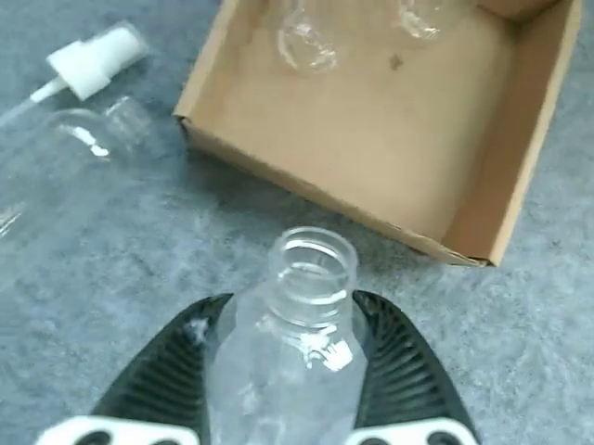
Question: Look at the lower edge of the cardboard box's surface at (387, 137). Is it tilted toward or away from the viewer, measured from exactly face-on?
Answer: Toward

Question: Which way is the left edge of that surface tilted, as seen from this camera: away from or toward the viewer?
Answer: Toward

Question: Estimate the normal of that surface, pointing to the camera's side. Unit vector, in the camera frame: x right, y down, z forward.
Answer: [0.13, -0.12, -0.98]

